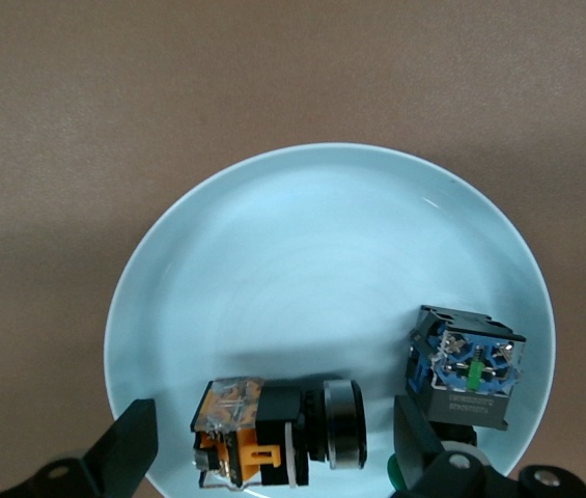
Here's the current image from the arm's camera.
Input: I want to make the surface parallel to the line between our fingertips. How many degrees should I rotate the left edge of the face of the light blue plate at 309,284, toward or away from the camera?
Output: turn it 1° away from the camera
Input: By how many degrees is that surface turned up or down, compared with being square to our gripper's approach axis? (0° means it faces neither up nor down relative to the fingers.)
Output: 8° down
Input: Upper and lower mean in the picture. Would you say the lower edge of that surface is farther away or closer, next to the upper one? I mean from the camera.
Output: farther away
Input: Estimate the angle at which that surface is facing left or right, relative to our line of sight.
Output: 2° right
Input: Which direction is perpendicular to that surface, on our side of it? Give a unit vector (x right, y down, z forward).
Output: x=0.00, y=0.21, z=-0.98
